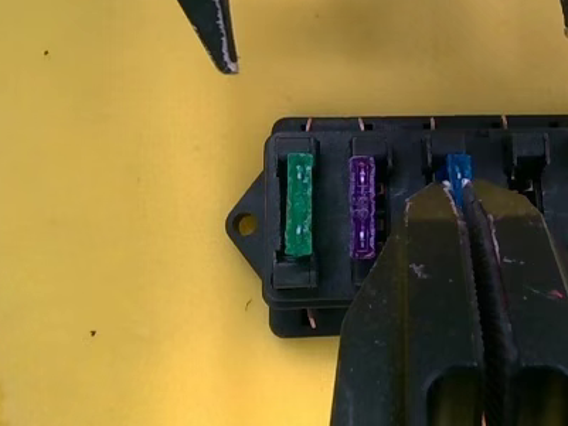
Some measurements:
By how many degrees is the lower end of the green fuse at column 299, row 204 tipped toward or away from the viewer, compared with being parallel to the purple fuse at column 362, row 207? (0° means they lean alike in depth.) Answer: Toward by 4°.
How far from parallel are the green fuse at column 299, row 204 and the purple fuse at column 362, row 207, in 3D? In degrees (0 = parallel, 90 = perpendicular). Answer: 4°.
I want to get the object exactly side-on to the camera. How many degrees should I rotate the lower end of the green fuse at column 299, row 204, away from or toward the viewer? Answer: Turn it away from the viewer by 8°.
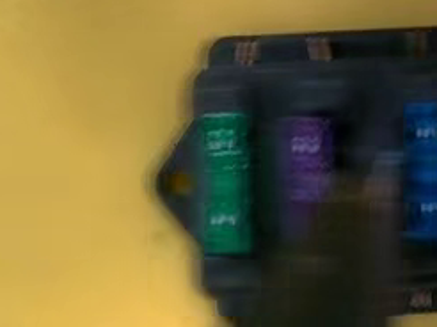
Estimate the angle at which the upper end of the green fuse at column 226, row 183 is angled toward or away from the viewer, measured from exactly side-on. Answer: Toward by 1°.
